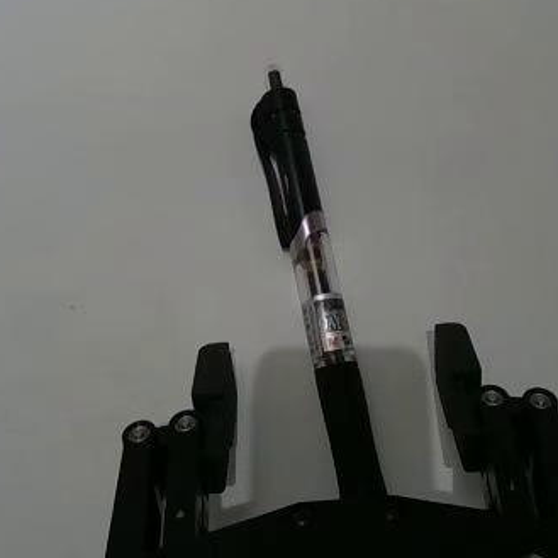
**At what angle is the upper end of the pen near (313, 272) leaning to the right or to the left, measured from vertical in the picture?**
To the left by 13 deg

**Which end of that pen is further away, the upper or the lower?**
The upper end

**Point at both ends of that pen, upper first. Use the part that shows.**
(265, 70) and (367, 498)

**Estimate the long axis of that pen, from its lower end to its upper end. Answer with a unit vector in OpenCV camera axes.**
[-0.21, -0.95, 0.25]

